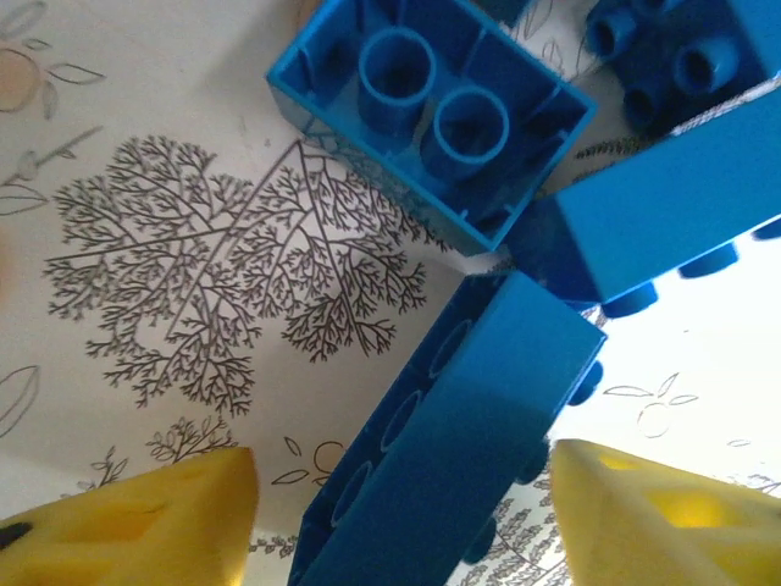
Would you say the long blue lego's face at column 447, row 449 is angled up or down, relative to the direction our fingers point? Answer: up
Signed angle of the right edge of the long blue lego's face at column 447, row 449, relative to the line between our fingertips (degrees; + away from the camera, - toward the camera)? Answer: 3
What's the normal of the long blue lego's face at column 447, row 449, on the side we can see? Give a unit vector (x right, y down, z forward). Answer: x=0.03, y=0.01, z=-1.00
